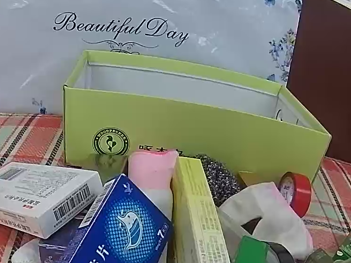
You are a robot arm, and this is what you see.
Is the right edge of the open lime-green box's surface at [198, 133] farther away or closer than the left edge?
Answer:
Farther away.
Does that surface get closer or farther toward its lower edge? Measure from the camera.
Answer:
Farther.
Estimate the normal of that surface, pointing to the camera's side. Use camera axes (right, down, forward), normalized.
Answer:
x=0.08, y=0.44, z=-0.89
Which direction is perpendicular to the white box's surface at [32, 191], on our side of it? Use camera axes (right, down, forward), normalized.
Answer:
x=-0.12, y=-0.93, z=-0.35
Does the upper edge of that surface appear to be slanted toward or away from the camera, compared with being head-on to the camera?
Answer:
Away from the camera.
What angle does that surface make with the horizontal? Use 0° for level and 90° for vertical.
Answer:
19 degrees.
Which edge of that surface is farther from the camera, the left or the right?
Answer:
The left edge.
